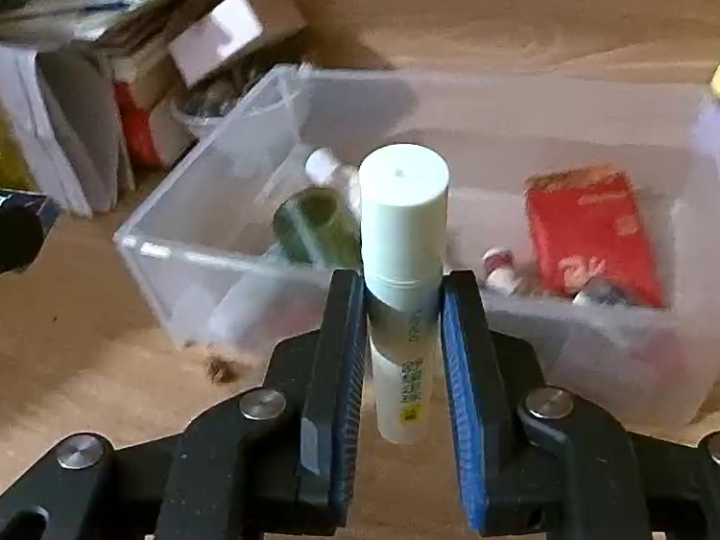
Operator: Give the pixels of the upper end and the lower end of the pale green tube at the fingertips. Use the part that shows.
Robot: (406,143) and (402,443)
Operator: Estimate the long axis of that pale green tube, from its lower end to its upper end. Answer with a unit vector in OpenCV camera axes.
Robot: [-0.04, -0.69, -0.72]
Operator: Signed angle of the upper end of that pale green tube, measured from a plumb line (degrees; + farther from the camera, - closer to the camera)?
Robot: -3
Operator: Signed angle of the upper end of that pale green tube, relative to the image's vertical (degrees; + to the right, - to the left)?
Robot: 1
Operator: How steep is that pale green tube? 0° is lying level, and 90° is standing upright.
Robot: 82 degrees
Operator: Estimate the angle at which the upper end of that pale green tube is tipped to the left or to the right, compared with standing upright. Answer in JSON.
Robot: {"direction": "right", "degrees": 7}
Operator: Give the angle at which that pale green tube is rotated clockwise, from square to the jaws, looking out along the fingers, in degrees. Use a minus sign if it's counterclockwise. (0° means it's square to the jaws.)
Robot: 0
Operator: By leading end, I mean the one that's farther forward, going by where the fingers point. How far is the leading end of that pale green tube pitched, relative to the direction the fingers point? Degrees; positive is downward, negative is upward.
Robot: 71
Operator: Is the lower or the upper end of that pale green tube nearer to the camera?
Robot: The upper end
